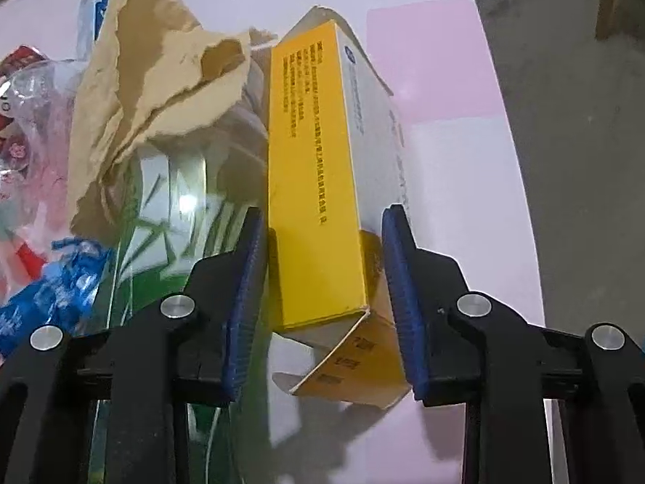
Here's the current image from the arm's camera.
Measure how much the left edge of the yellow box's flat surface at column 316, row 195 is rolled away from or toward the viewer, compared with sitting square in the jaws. 30° away
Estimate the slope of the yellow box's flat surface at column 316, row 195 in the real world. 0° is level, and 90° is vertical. 15°
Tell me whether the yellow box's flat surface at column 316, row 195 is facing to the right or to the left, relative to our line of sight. left
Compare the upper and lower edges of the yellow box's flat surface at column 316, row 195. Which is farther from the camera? upper
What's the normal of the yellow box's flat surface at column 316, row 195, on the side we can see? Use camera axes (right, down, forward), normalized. x=-0.51, y=-0.36, z=-0.79
